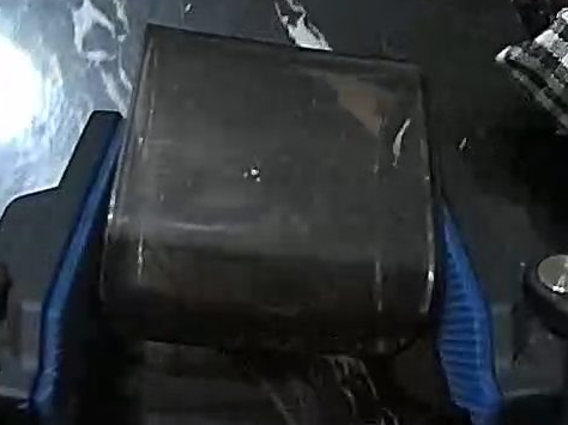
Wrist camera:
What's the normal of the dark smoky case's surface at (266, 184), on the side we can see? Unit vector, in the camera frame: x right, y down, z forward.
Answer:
[0.22, -0.37, -0.90]
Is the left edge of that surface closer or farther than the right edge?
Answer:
closer
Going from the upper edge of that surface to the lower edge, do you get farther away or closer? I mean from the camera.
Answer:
closer
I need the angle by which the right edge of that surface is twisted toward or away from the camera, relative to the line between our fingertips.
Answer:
10 degrees away from the camera
